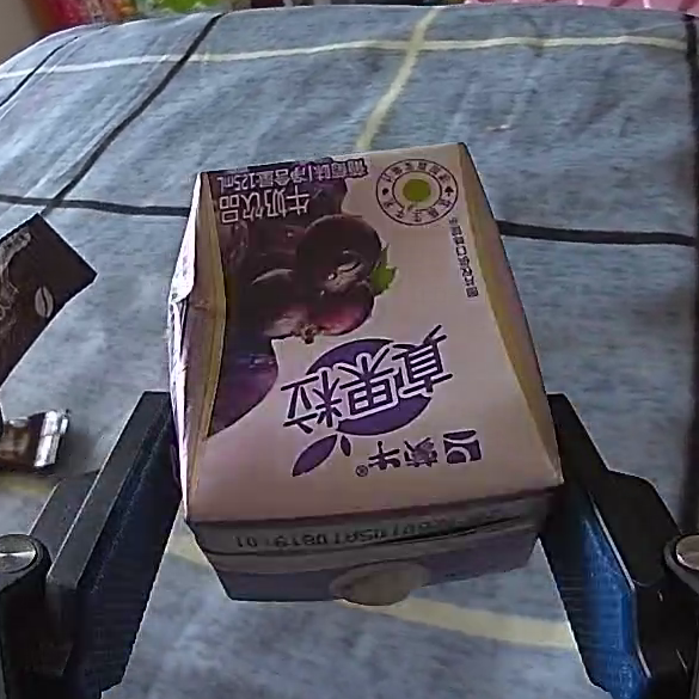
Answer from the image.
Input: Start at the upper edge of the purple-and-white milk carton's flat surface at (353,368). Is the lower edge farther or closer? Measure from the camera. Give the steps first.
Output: Normal (right, down, forward): (-0.10, -0.57, -0.81)
Result: Closer
